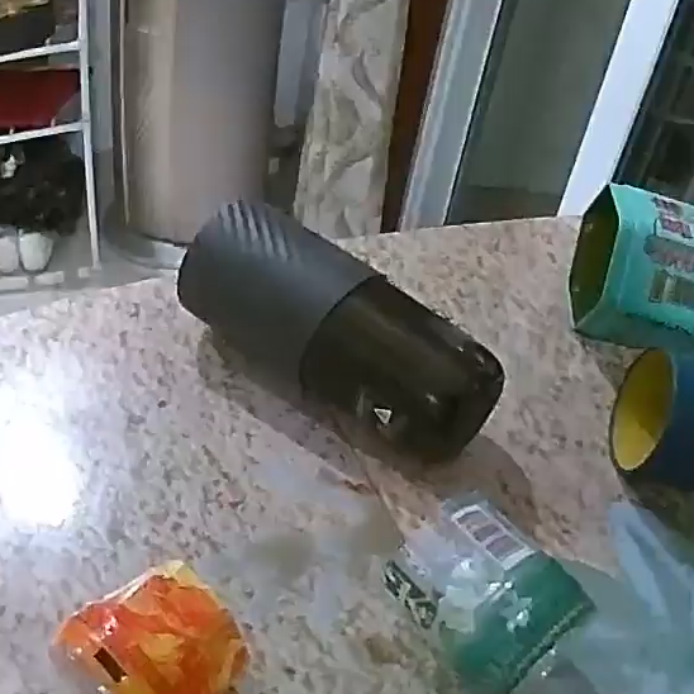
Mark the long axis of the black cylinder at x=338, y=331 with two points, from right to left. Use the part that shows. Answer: x=479, y=429 and x=195, y=237
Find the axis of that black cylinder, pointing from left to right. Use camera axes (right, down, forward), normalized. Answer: [0.78, 0.54, -0.30]
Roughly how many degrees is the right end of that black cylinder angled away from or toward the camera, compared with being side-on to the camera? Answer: toward by 20°
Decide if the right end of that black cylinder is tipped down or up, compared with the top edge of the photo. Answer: down
